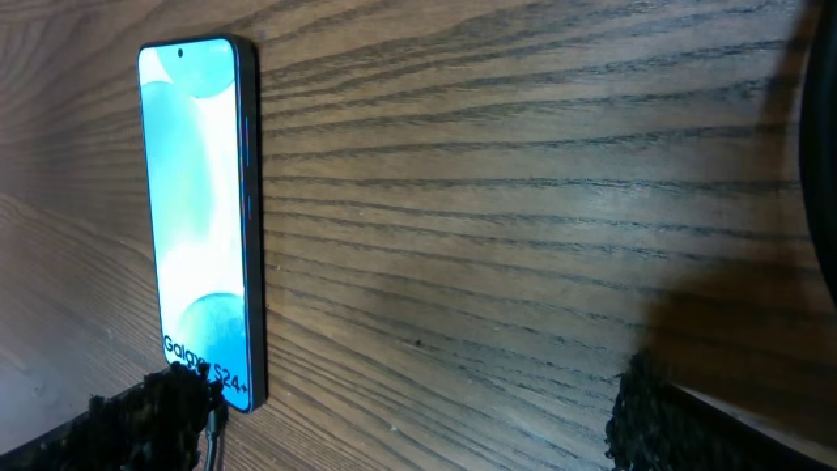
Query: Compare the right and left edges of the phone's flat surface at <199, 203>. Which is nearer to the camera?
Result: Right.
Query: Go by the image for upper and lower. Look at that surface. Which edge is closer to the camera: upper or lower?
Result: Upper.
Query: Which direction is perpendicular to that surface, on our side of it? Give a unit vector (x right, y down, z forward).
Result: (-0.53, 0.17, -0.83)
